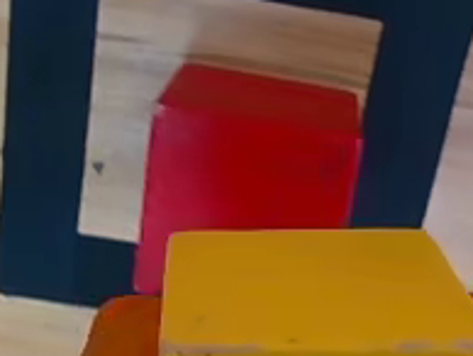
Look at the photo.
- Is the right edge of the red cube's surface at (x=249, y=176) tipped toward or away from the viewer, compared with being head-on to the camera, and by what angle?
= toward by 5°
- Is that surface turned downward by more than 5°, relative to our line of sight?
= yes
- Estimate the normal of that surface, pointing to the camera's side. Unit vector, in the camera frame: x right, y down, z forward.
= [-0.09, 0.33, -0.94]
